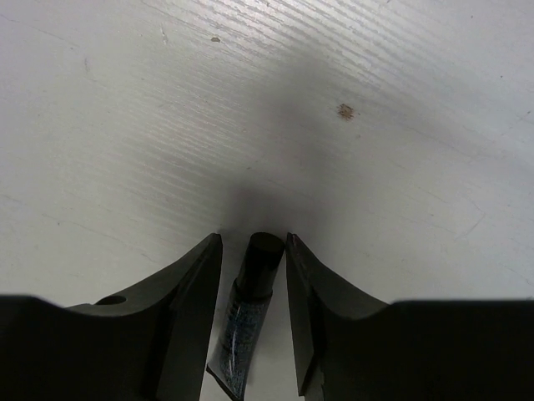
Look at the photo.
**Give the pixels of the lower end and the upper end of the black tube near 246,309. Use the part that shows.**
219,396 and 269,233

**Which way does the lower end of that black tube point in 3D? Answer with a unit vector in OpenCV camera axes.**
(-0.26, 0.90, 0.35)

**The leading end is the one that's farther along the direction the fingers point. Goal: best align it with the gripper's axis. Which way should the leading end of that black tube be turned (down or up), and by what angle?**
Turn it down by 61°.

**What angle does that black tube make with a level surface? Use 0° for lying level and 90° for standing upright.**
3°.

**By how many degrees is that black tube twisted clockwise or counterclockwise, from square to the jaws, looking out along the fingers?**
Clockwise by 17°.

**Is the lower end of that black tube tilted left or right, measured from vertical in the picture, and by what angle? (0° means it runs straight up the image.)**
Left by 17°.

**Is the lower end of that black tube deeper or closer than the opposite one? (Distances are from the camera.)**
Deeper.

